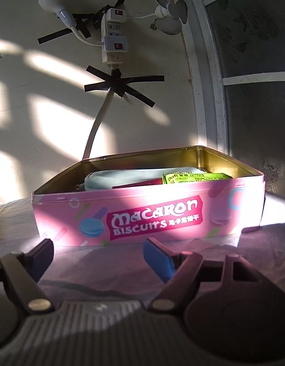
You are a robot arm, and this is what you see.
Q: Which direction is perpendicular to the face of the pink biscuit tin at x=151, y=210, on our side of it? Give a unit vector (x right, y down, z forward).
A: (0.02, 0.29, -0.96)
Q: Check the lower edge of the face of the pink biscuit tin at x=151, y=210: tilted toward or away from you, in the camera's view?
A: away
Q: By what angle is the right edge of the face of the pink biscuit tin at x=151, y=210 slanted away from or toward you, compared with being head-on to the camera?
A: 3 deg away
